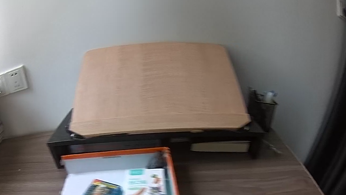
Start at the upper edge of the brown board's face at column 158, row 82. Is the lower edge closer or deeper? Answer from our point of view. closer
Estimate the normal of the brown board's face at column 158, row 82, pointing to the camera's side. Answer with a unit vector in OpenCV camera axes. (0.06, -0.56, -0.82)
